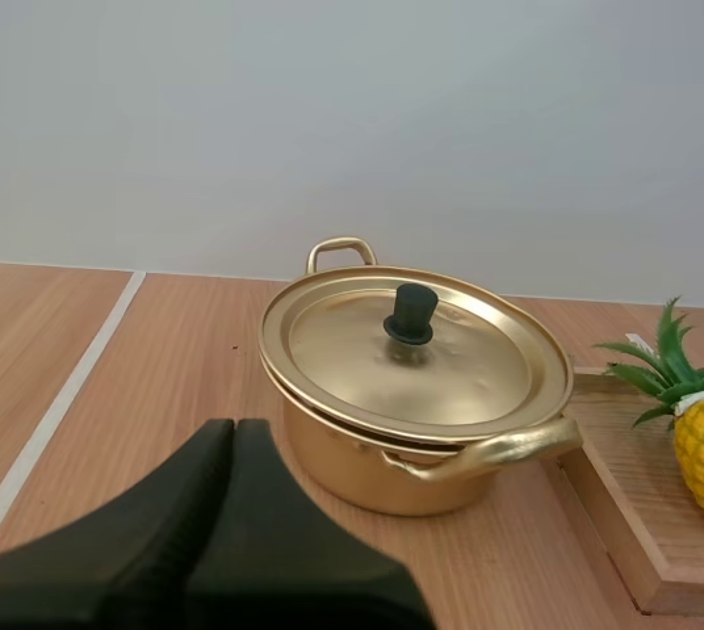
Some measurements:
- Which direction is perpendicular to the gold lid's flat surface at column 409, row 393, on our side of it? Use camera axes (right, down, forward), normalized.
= (0.09, -0.86, -0.49)
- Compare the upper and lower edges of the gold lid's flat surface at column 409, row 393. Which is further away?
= the upper edge
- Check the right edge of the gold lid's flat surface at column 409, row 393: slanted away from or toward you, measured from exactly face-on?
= away from me
